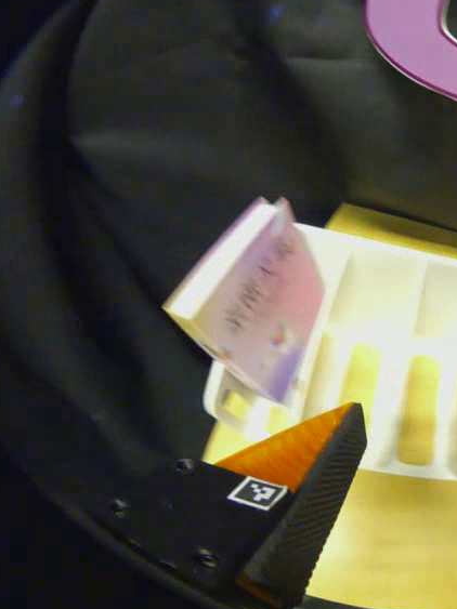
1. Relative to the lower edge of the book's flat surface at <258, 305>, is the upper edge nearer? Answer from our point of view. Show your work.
Normal (right, down, forward): [0.73, 0.15, -0.66]
Result: Yes
